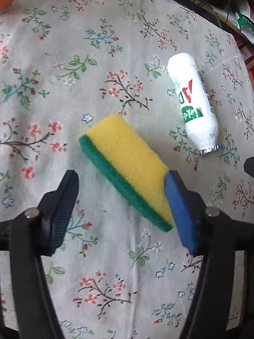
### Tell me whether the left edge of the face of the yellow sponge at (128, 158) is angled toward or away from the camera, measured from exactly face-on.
Toward

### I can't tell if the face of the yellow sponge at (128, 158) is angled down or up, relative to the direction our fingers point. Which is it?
Up

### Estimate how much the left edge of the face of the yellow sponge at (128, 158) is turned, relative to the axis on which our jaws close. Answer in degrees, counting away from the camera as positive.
-9

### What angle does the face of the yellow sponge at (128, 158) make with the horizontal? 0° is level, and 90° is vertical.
13 degrees

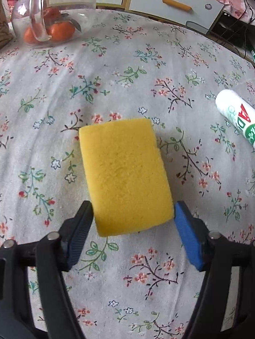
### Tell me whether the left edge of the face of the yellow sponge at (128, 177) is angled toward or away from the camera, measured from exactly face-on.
Toward

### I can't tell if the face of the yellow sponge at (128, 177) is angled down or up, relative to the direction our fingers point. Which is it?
Up

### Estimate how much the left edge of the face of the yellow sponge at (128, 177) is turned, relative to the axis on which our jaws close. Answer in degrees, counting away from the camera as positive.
-11

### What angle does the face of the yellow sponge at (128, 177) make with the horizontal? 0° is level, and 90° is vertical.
0 degrees

